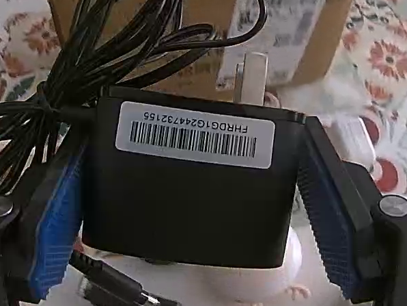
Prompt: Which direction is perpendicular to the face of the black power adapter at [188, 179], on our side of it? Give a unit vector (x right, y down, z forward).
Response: (0.08, 0.07, -0.99)

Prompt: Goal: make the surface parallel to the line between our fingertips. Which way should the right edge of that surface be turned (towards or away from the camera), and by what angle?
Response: turn it towards the camera by 3°

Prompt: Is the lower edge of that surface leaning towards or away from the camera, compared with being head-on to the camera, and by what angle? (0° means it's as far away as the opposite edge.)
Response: away by 8°

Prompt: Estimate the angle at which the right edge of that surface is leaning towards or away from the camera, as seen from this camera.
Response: away by 3°

